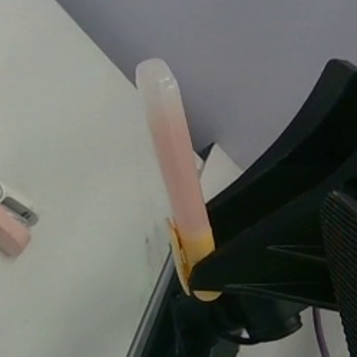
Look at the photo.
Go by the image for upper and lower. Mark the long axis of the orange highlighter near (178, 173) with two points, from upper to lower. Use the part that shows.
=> (152, 58) and (205, 289)
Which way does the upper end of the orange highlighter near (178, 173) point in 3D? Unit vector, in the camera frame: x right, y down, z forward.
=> [-0.18, -0.80, -0.58]
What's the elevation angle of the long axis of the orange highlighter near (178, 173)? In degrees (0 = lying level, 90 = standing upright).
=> 34 deg
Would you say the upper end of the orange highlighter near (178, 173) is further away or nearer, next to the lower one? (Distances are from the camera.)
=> nearer
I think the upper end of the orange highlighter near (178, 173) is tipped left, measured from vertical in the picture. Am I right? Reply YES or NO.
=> YES
